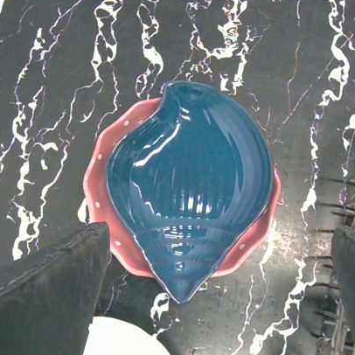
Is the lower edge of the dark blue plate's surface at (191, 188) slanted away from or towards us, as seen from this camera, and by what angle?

towards by 8°

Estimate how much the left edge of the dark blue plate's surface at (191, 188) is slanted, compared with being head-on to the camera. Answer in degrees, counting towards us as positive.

3

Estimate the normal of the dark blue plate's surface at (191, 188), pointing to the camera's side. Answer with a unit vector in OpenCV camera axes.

x=0.02, y=-0.16, z=-0.99

